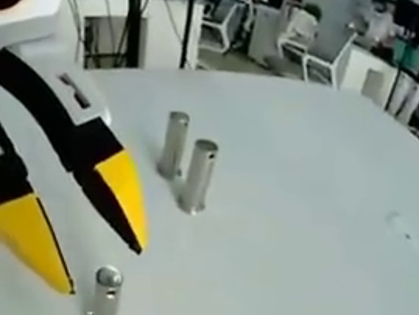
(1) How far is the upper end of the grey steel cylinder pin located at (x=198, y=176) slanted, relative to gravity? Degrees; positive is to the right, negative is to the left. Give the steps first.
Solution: Ends: upper (x=207, y=140); lower (x=188, y=213)
Axis, lower to upper (right, down, forward): (0.24, -0.84, -0.49)
Up: (0.25, -0.83, -0.49)
Result: 0
